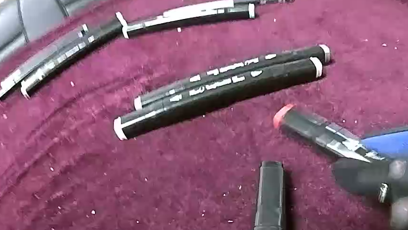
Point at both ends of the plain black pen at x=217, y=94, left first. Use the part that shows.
x=115, y=133 and x=322, y=65
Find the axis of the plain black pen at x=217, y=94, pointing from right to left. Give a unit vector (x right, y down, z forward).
x=-0.95, y=0.32, z=-0.01
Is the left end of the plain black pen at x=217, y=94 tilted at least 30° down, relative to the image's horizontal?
No
